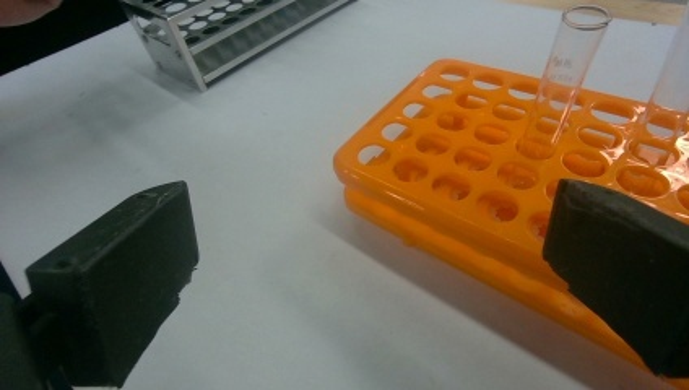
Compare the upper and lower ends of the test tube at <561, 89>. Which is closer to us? the upper end
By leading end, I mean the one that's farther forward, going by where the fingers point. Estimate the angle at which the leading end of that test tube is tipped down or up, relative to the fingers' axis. 49° down
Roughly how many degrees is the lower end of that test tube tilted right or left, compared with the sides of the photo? 18° left
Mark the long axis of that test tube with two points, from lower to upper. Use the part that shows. <538, 160> and <589, 6>
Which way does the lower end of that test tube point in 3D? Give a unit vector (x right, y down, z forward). (0.26, 0.50, 0.83)
